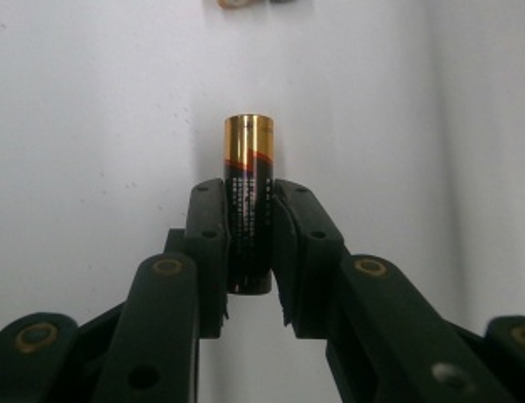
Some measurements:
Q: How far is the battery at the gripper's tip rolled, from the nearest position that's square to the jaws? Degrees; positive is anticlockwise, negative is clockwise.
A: 0
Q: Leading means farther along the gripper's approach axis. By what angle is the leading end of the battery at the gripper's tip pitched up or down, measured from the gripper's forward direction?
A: Up by 74°
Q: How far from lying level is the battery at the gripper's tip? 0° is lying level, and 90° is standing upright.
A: 2°
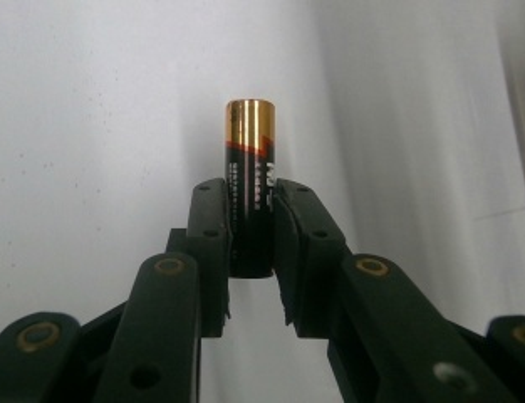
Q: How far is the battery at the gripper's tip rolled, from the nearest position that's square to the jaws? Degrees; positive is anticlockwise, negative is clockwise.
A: 2
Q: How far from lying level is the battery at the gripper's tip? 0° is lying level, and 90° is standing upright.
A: 12°
